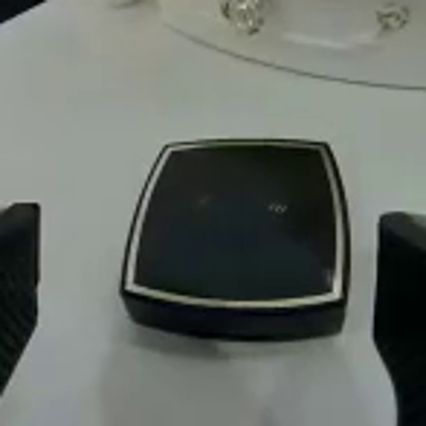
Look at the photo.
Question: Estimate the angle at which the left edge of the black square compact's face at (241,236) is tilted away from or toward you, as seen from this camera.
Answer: 5° away

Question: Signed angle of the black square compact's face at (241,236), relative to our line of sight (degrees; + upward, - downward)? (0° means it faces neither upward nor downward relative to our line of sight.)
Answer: 33

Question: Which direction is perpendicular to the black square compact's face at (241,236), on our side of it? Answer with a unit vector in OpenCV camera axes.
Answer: x=-0.12, y=-0.58, z=-0.80

